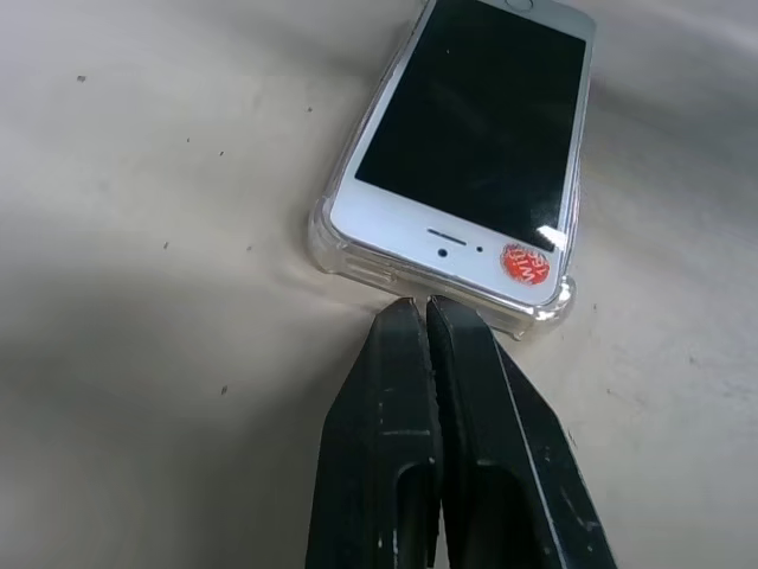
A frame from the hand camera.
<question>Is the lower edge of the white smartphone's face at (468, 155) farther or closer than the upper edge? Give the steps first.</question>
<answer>Normal (right, down, forward): [0.15, -0.44, -0.89]
Result: closer</answer>
